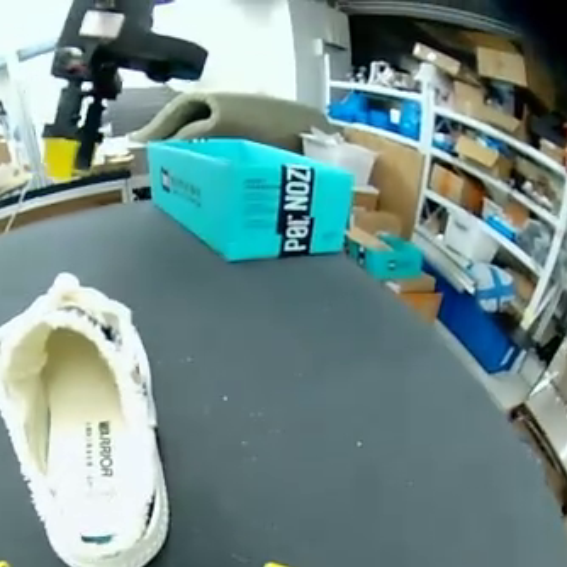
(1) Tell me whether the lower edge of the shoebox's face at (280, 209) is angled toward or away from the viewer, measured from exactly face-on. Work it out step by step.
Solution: Normal (right, down, forward): x=0.54, y=0.46, z=-0.70
Result: Away.
